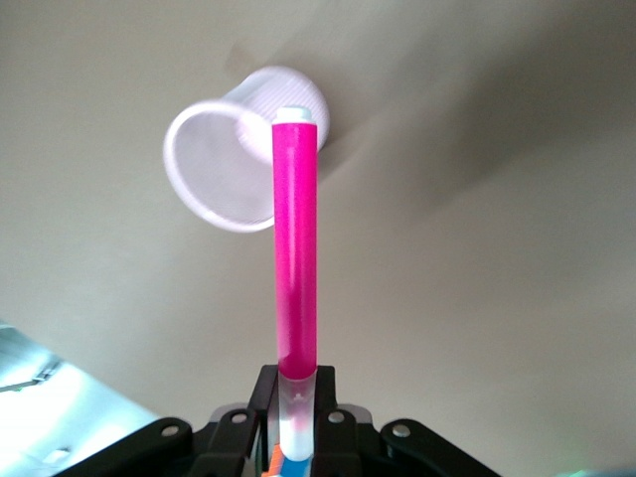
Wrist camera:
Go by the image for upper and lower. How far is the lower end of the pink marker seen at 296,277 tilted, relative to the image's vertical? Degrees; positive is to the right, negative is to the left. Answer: 1
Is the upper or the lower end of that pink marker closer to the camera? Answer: Upper
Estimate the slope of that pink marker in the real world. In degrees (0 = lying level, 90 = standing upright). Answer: 25°
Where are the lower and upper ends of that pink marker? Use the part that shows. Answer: 299,460 and 294,106
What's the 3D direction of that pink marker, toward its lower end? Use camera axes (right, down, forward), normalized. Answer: (0.00, 0.98, 0.20)
